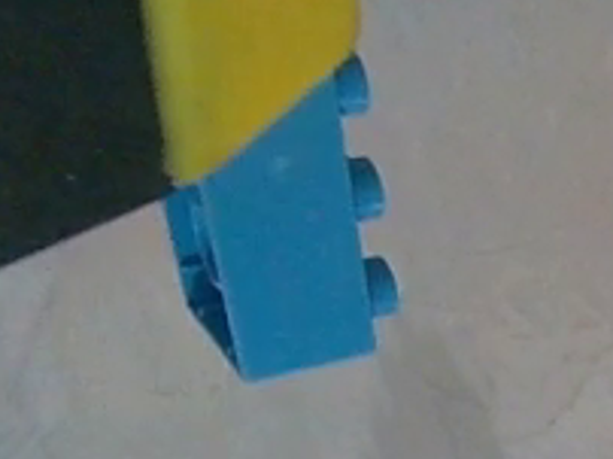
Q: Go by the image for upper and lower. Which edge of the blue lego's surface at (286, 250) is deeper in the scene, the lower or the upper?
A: lower
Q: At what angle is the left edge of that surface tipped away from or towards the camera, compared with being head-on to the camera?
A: 4 degrees away
